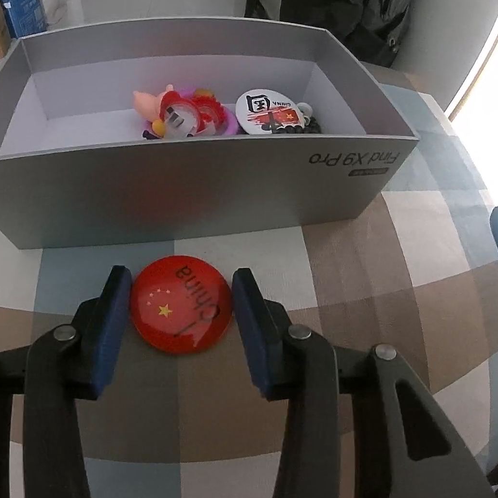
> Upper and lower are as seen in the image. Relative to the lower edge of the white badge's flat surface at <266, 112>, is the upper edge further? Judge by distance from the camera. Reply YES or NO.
YES
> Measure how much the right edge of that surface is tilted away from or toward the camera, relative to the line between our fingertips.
away from the camera by 1°
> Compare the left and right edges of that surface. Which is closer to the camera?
the left edge
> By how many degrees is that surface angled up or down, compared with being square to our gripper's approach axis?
up by 40°
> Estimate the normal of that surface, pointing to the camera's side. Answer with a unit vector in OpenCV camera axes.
[0.25, -0.28, -0.93]
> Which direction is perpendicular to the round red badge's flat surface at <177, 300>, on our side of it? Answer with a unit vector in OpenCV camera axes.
[0.16, -0.44, -0.88]
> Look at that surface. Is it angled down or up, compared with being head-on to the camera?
up
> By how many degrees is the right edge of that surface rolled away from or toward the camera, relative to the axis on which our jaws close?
toward the camera by 3°
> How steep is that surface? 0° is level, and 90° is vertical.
5°
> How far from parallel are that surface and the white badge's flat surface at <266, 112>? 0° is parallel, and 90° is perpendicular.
11°
